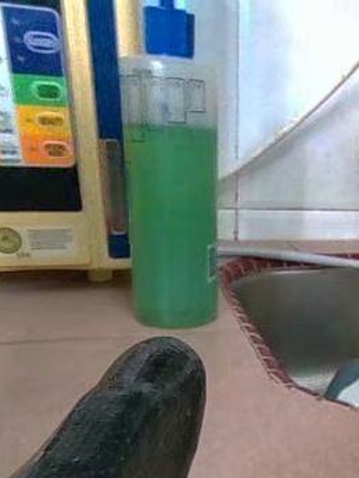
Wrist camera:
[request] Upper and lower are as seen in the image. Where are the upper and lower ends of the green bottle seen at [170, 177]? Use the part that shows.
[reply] [163, 7] and [176, 327]
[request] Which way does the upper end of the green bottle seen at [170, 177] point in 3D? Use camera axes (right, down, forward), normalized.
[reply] x=-0.02, y=-0.98, z=-0.20
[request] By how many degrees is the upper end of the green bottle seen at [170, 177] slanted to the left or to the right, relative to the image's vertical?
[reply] 2° to the left
